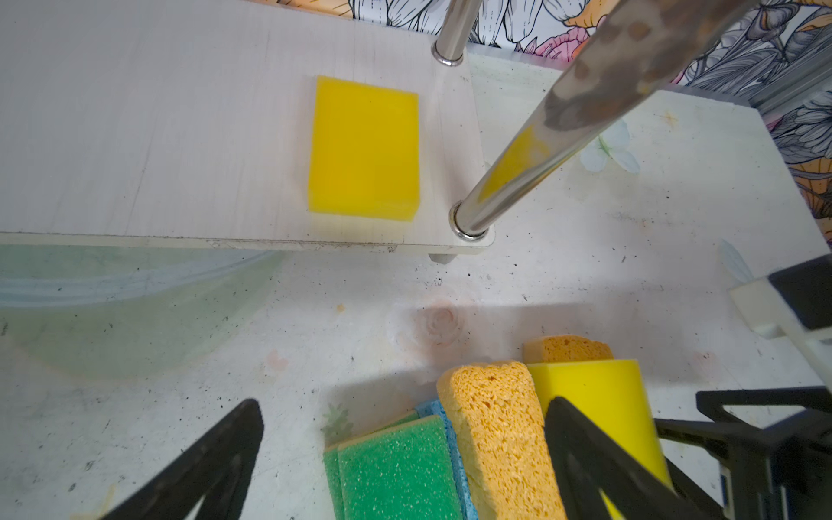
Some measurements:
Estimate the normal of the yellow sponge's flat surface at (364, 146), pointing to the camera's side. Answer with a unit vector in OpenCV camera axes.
[0.24, -0.30, -0.92]
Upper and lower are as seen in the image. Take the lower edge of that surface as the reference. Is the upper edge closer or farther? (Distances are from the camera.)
farther
